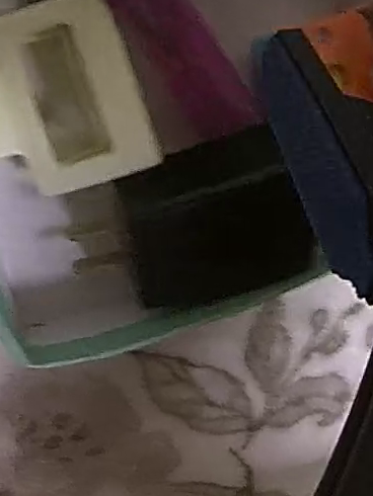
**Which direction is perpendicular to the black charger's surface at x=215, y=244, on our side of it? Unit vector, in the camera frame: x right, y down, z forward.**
[0.26, 0.55, -0.80]

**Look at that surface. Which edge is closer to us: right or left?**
Left

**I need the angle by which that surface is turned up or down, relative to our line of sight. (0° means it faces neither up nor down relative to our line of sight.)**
35° down

